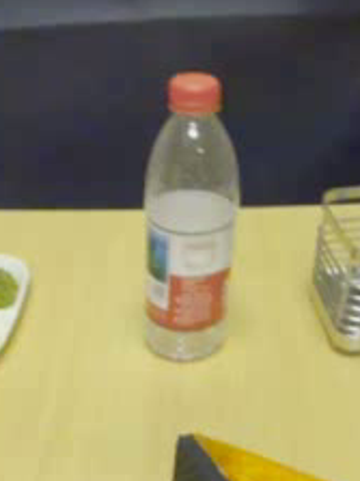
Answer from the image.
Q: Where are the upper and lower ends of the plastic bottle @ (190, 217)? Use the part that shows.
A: (197, 72) and (177, 361)
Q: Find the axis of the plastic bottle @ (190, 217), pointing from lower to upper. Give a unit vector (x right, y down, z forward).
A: x=0.05, y=-0.91, z=-0.41
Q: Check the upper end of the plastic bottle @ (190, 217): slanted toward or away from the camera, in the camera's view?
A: toward
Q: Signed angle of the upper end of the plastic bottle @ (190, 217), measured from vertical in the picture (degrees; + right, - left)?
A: 4
